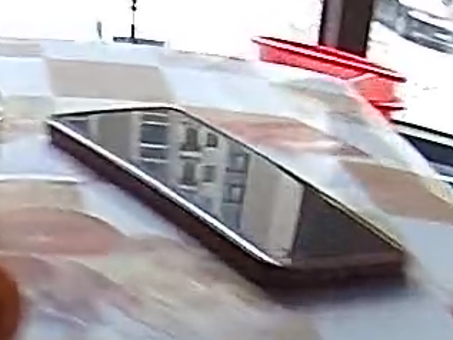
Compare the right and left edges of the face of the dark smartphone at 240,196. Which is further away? Right.
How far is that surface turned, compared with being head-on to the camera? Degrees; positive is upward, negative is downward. 67
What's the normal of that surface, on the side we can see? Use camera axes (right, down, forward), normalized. (0.14, -0.92, -0.36)
